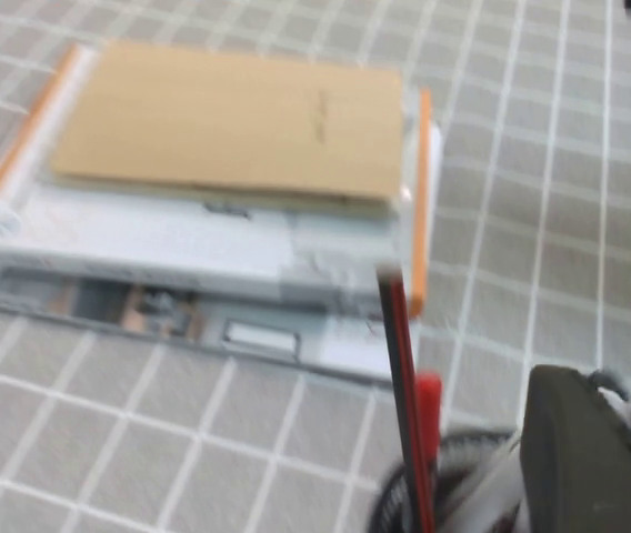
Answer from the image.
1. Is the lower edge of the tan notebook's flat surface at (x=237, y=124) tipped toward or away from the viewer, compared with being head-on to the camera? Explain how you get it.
Normal (right, down, forward): [0.03, -0.62, -0.78]
Result: toward
